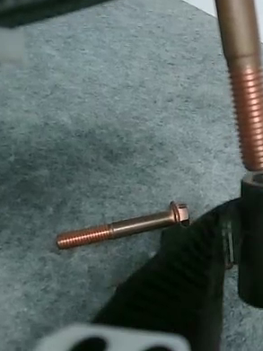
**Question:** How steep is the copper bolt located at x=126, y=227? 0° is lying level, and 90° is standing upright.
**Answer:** 6 degrees

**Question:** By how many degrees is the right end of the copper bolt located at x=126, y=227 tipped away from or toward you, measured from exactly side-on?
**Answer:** 2 degrees away

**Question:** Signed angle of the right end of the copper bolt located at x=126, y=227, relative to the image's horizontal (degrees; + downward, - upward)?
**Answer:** -13

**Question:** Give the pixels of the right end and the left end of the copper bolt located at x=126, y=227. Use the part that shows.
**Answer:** x=188, y=213 and x=56, y=243

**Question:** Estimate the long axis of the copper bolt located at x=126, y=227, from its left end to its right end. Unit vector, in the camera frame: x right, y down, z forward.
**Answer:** [0.98, -0.16, 0.07]

